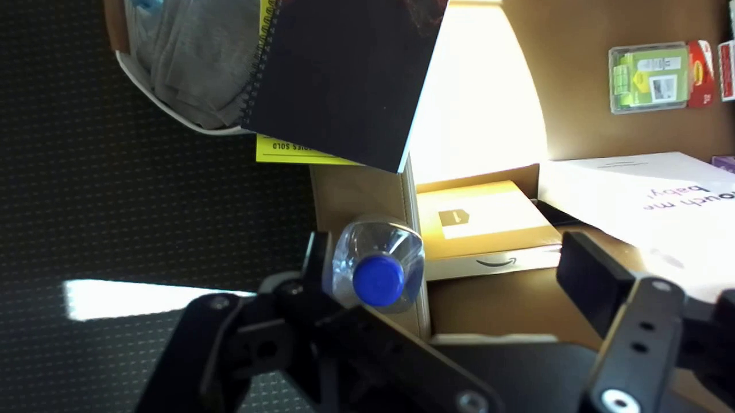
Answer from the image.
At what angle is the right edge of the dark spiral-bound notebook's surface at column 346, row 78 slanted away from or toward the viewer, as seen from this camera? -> 4 degrees toward the viewer
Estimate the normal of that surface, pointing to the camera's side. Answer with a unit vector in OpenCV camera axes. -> [-0.02, 0.04, -1.00]
